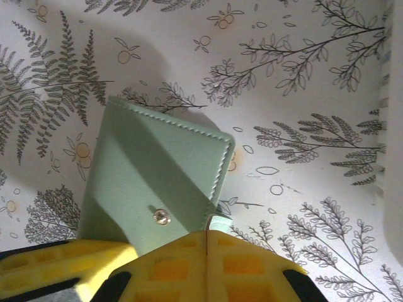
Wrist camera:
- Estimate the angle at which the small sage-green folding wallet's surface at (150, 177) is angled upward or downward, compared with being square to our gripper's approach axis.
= Upward by 22 deg
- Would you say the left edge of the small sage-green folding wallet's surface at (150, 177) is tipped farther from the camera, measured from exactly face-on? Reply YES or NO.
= YES
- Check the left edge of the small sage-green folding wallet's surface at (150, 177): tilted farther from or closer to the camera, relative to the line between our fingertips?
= Farther from the camera
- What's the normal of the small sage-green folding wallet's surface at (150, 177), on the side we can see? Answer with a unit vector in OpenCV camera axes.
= x=-0.26, y=0.05, z=-0.97
